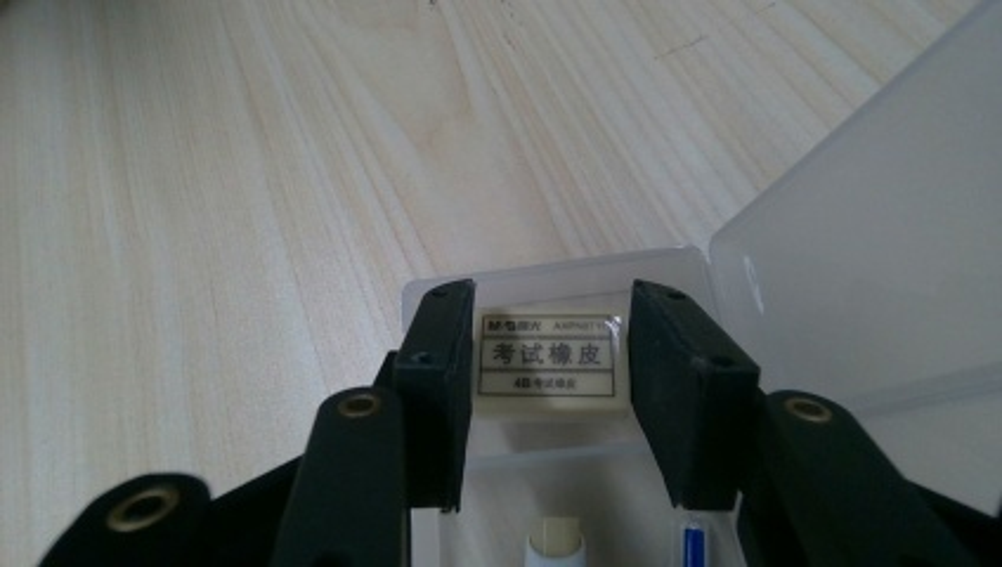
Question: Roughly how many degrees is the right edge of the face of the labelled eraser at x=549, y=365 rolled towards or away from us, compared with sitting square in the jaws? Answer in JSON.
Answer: {"direction": "towards", "degrees": 3}

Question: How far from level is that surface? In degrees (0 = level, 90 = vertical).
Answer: 7 degrees

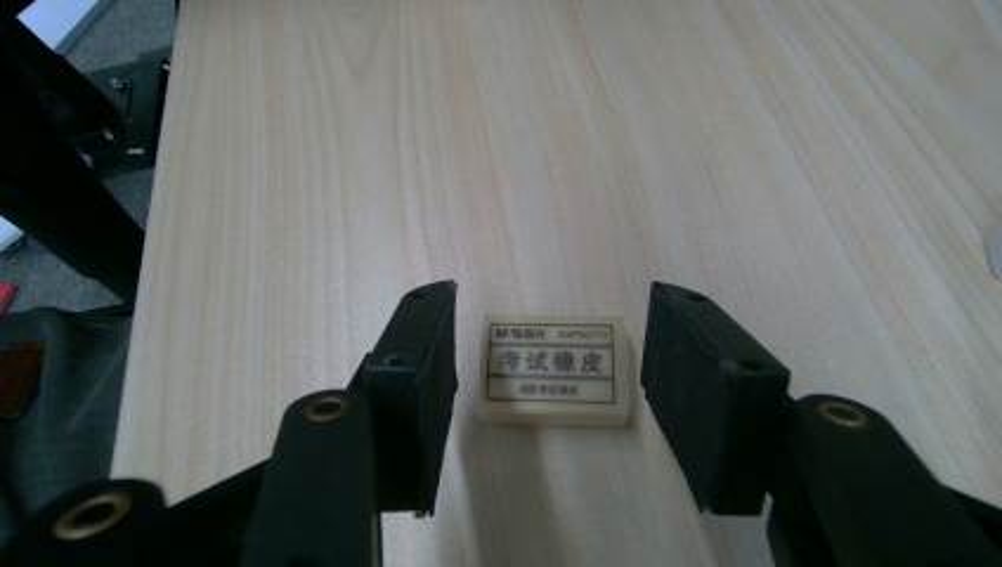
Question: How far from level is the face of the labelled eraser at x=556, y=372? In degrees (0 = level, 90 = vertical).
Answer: 2 degrees

